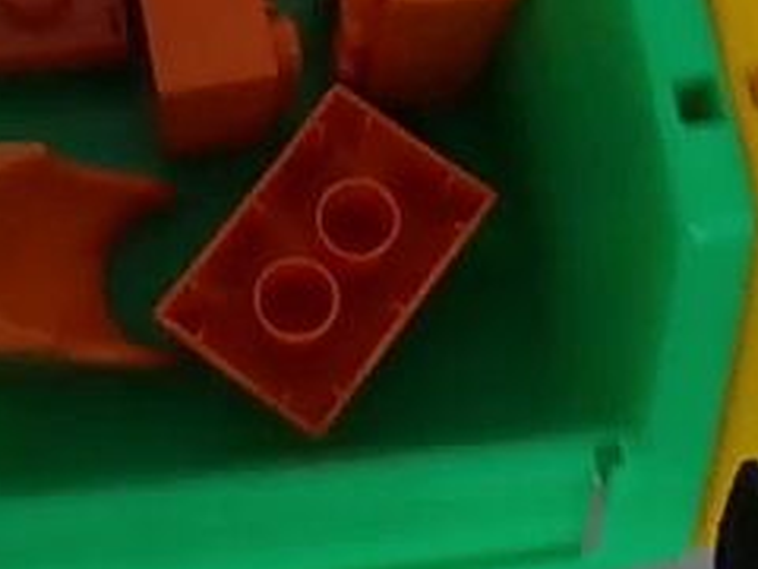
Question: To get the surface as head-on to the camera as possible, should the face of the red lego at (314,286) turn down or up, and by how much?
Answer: turn it 6° down

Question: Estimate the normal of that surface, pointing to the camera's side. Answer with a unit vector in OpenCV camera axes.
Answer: x=0.03, y=-0.10, z=-0.99

